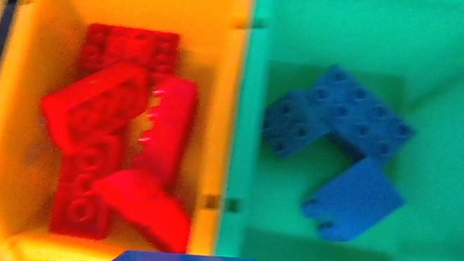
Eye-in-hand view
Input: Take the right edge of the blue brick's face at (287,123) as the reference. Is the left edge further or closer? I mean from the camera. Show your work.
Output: Normal (right, down, forward): (-0.41, 0.07, -0.91)
Result: further
